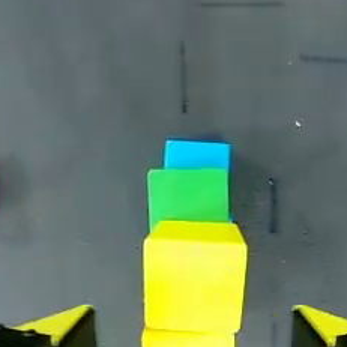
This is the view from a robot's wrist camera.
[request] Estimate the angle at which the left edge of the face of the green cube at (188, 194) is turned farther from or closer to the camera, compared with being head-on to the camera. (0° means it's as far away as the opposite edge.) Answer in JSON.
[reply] {"direction": "farther", "degrees": 3}
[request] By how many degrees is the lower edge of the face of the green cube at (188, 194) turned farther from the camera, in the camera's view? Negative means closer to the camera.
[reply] 7
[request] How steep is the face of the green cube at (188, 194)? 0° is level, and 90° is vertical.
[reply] 2°
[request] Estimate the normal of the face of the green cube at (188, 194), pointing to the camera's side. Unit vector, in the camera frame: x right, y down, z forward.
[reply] [-0.10, 0.06, -0.99]
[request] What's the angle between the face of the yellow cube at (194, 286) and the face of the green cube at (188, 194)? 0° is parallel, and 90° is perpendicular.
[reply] 1°
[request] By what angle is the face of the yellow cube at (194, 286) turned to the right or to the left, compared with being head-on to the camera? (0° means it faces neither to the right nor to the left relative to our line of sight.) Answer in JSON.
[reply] {"direction": "left", "degrees": 3}
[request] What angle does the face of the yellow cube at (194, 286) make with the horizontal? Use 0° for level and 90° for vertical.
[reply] 1°
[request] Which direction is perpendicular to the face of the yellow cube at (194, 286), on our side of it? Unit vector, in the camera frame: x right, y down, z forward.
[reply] [-0.11, 0.04, -0.99]
